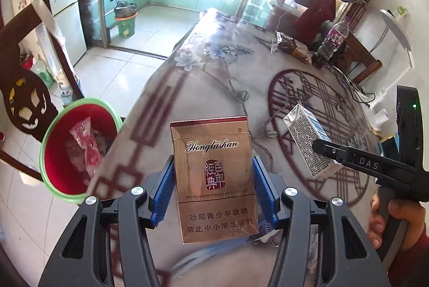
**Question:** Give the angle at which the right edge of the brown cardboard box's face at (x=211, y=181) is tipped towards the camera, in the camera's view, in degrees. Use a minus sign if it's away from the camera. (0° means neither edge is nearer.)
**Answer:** -7

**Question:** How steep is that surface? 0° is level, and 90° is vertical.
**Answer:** 20 deg

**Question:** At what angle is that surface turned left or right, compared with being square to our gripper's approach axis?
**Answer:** 8 deg right

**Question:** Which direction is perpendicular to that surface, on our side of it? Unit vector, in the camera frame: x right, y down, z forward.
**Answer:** x=0.13, y=-0.09, z=-0.99

